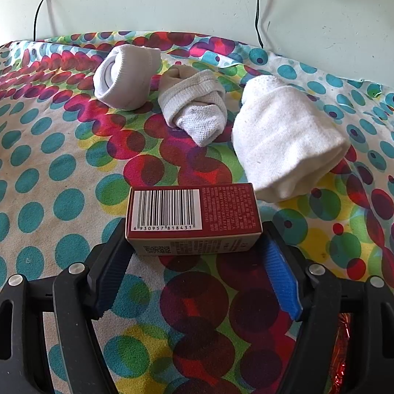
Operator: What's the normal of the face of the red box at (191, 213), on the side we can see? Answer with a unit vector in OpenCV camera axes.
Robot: x=0.03, y=-0.45, z=-0.89
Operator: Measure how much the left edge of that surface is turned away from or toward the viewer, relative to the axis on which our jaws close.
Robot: Toward the viewer by 2°
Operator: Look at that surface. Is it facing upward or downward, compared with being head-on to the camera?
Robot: Upward
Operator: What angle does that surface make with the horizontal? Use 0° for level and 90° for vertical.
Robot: 3°
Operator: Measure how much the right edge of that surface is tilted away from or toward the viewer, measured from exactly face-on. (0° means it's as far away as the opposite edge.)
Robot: Away from the viewer by 1°
